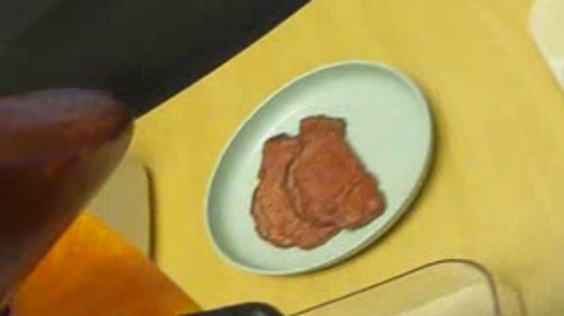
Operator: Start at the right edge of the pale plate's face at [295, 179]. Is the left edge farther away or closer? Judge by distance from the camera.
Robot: farther away
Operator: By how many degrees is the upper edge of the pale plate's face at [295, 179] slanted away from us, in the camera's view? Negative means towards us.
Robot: 20
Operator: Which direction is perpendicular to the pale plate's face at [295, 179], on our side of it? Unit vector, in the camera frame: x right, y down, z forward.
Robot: [-0.51, -0.33, -0.79]
